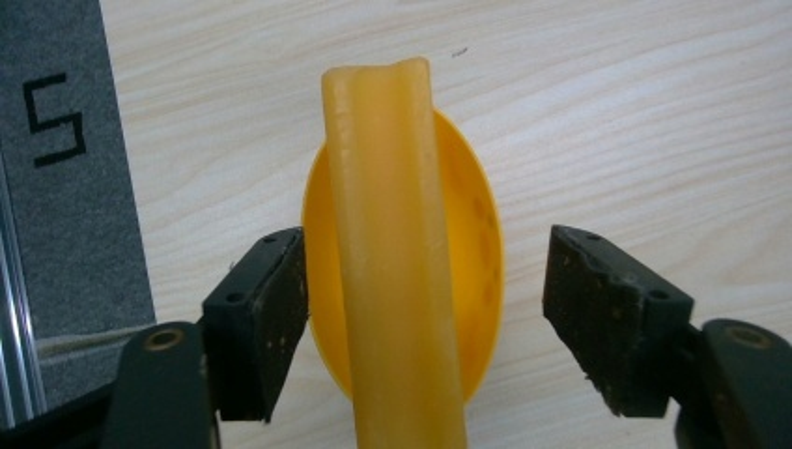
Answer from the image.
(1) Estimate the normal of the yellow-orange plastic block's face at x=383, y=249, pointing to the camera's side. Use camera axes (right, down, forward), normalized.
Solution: [-0.03, -0.04, -1.00]
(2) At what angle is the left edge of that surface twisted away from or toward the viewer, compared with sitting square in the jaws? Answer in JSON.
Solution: {"direction": "away", "degrees": 2}
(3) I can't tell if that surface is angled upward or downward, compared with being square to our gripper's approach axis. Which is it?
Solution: up
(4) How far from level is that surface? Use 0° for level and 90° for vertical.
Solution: 4 degrees
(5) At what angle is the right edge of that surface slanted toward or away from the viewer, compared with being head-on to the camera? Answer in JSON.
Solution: {"direction": "toward", "degrees": 3}
